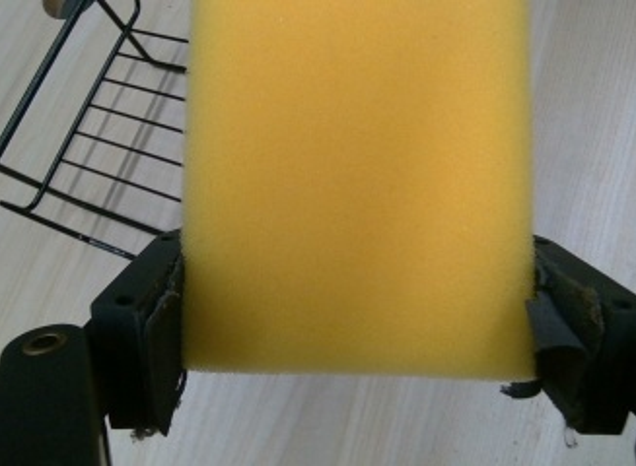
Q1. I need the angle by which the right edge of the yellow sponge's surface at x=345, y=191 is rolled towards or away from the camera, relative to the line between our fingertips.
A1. 2 degrees towards.

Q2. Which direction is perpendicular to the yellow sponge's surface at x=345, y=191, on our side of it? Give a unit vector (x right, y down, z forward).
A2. (-0.02, -0.05, -1.00)

